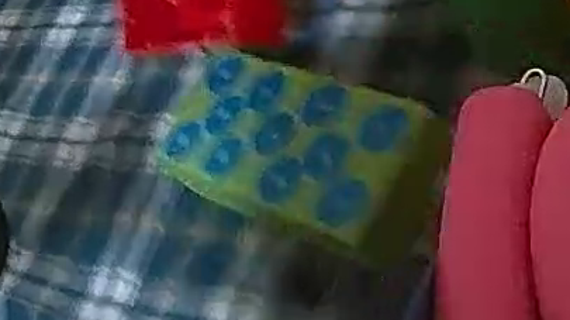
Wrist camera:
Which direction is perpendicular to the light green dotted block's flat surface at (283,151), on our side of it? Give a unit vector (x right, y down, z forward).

(-0.53, -0.49, -0.69)

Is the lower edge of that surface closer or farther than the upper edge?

Closer

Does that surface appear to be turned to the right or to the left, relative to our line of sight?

To the left

